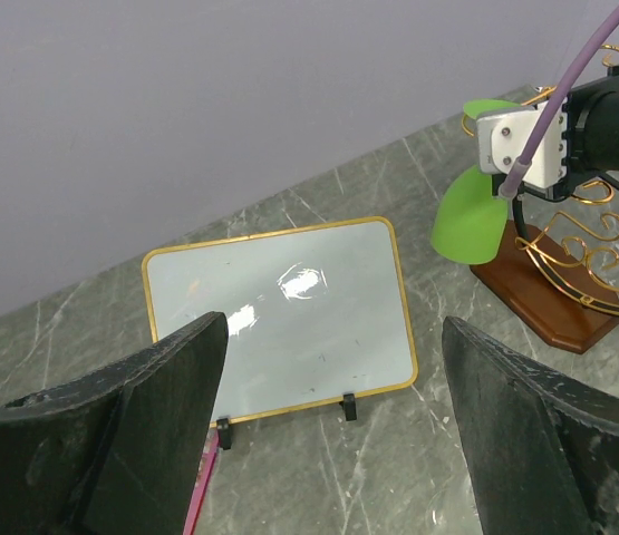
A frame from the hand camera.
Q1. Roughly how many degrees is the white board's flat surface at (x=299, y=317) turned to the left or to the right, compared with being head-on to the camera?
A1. 3° to the right

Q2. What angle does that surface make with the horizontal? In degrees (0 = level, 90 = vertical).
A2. 32°

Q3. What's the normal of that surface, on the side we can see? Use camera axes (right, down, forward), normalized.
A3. x=0.08, y=-0.07, z=-0.99

